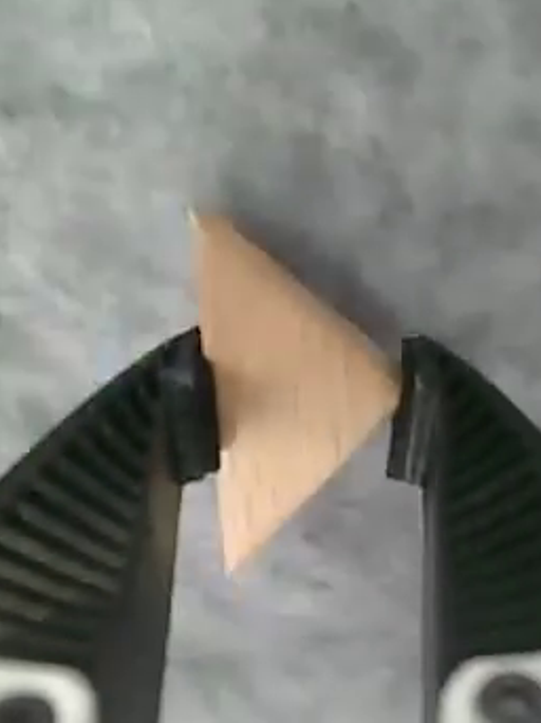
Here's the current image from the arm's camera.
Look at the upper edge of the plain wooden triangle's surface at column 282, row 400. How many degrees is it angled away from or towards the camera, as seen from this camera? 24° towards
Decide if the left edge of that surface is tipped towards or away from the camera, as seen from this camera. away
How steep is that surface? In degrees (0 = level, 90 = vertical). 10°
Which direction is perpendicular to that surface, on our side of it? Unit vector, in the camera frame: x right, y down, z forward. [-0.17, 0.36, -0.92]
